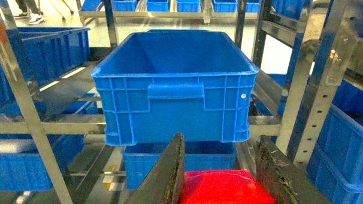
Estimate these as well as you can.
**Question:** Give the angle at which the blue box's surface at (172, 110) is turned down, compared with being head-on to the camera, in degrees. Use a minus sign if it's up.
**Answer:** 30

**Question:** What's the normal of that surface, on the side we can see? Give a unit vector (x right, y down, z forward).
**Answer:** x=0.01, y=0.47, z=-0.88

